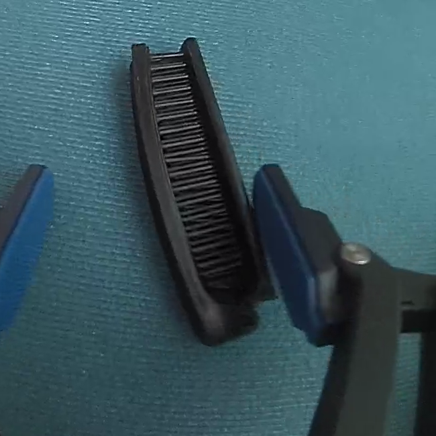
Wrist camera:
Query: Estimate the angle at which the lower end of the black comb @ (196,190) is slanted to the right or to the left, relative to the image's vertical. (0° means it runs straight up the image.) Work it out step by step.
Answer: Ends: lower (234,340); upper (157,38)
Result: right by 14 degrees
